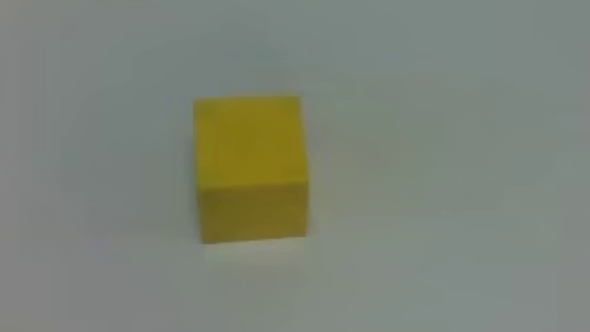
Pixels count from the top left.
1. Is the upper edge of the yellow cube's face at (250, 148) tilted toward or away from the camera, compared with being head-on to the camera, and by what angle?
Away by 34 degrees
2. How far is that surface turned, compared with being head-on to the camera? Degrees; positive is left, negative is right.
3
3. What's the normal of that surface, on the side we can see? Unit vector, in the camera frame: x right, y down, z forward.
x=0.00, y=-0.55, z=-0.84
